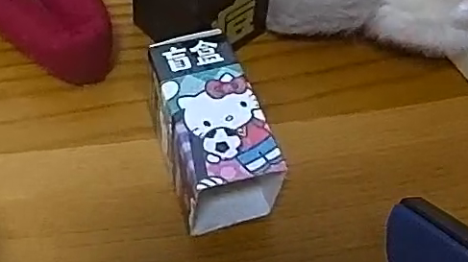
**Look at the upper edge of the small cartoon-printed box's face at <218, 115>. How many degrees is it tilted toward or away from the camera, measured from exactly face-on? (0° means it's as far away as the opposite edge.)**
36 deg away.

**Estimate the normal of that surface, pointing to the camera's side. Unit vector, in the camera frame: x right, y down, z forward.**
[0.05, -0.58, -0.82]

